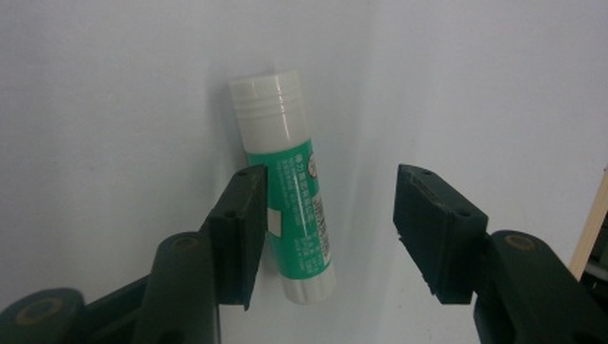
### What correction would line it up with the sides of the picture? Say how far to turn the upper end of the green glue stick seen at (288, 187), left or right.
turn it right by 13°

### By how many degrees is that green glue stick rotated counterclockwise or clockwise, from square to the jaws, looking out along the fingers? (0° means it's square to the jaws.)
counterclockwise by 12°

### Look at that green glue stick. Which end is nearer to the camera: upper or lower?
upper

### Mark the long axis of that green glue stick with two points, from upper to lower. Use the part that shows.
(262, 75) and (315, 302)

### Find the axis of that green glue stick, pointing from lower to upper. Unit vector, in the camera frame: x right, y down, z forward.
[-0.20, -0.94, -0.27]

